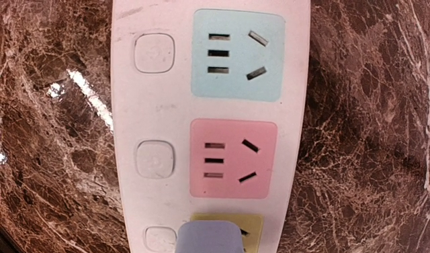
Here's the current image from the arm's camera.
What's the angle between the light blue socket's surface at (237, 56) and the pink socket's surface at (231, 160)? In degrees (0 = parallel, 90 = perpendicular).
1°
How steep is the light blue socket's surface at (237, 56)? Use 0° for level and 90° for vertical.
2°
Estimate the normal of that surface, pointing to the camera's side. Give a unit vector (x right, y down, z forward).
(0.01, 0.22, -0.98)
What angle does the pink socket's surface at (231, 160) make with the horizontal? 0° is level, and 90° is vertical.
3°
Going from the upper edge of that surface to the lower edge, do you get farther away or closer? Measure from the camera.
Farther away
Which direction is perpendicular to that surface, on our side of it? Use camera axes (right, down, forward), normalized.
(0.01, 0.24, -0.97)
